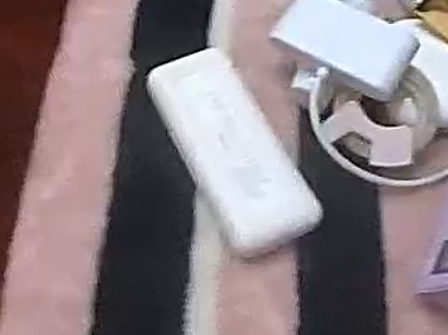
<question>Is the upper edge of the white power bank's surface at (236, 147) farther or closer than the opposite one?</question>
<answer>Farther.</answer>
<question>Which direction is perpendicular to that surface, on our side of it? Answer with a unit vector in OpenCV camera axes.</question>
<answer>(0.04, -0.33, -0.94)</answer>
